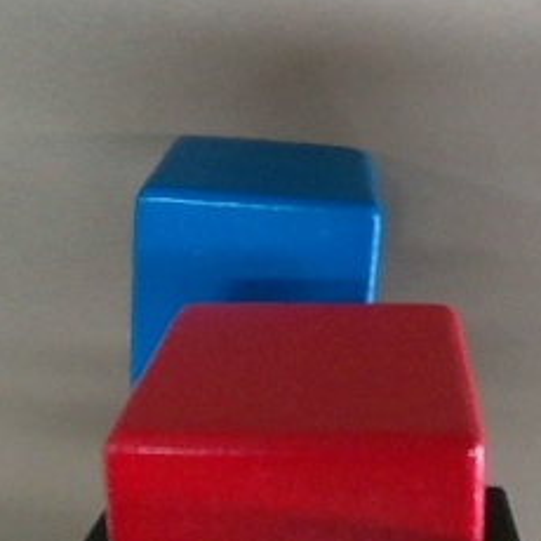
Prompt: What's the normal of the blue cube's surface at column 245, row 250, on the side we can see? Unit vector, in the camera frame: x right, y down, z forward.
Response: x=-0.06, y=0.33, z=-0.94

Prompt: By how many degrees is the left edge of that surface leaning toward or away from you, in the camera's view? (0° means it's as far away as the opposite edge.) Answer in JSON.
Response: {"direction": "away", "degrees": 5}

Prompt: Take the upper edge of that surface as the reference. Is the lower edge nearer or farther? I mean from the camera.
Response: Farther.

